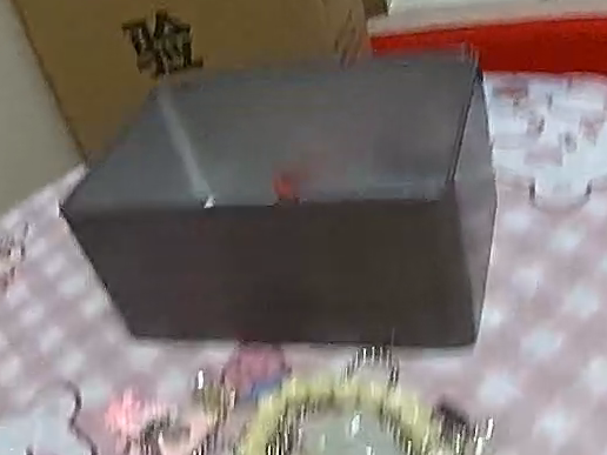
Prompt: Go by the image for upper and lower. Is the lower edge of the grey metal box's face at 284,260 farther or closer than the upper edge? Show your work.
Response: Normal (right, down, forward): [-0.27, 0.64, -0.72]
Result: Farther

